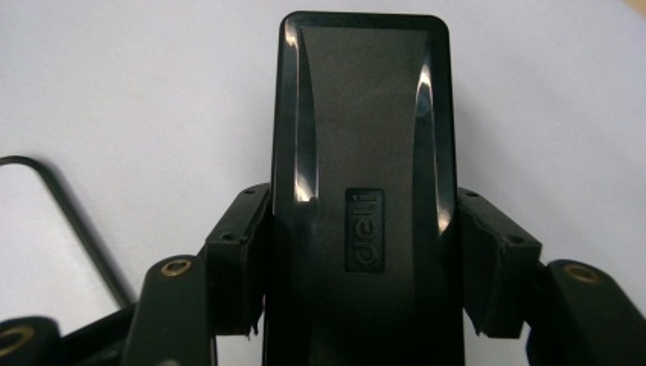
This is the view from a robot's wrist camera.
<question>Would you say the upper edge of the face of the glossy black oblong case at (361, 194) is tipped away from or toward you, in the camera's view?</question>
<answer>away</answer>
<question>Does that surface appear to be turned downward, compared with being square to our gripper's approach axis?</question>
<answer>no</answer>
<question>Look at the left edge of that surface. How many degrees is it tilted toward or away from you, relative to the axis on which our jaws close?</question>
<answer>away by 1 deg</answer>
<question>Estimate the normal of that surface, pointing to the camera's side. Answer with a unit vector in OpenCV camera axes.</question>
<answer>x=-0.02, y=-0.18, z=-0.98</answer>
